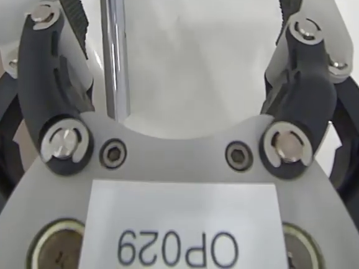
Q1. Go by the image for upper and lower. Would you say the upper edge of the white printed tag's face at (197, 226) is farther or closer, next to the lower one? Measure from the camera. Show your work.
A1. Normal (right, down, forward): [0.06, -0.37, -0.93]
Result: farther

